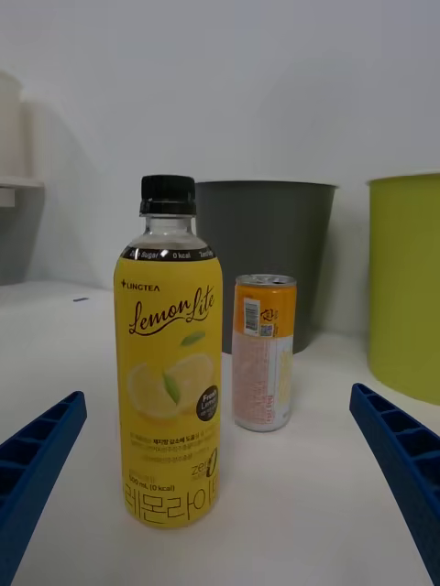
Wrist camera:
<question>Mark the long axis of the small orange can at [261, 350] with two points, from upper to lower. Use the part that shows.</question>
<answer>[261, 274] and [260, 432]</answer>
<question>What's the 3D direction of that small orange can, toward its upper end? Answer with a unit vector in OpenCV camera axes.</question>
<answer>x=-0.02, y=-0.98, z=-0.21</answer>
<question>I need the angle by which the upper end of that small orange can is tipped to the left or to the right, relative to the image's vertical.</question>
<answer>0 deg.</answer>
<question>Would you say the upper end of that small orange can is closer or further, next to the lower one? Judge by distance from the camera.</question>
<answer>Closer.</answer>
